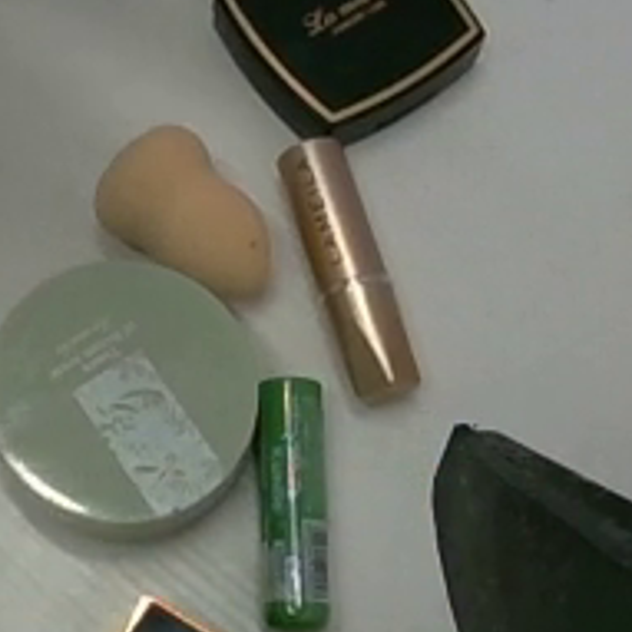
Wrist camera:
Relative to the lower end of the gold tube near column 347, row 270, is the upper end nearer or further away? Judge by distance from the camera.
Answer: further away
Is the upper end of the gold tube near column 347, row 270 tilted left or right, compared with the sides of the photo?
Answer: left
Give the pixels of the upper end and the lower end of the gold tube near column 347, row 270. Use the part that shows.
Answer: column 302, row 140 and column 394, row 401
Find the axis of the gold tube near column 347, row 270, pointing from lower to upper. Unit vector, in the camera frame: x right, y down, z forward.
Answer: (-0.30, -0.90, 0.31)
